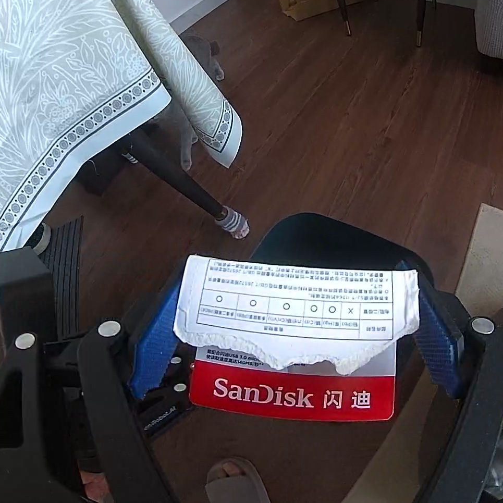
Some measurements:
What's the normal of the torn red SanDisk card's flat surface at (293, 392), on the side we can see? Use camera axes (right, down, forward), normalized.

x=-0.15, y=-0.38, z=-0.91

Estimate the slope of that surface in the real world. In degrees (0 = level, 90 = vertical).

11 degrees

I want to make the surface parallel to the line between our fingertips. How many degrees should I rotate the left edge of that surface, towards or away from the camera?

turn it 2 degrees towards the camera

